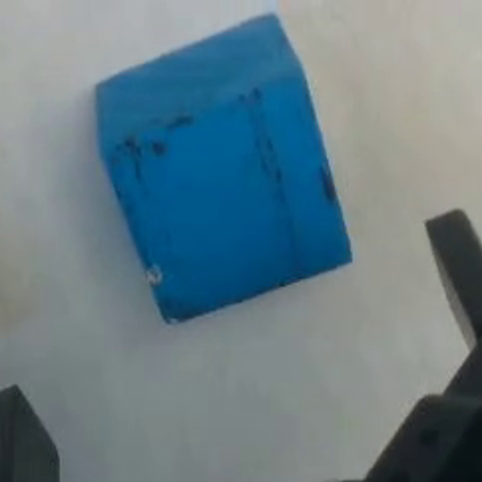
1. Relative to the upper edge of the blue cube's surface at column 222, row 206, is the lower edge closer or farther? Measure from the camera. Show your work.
Normal (right, down, forward): [0.12, 0.37, -0.92]
Result: Farther
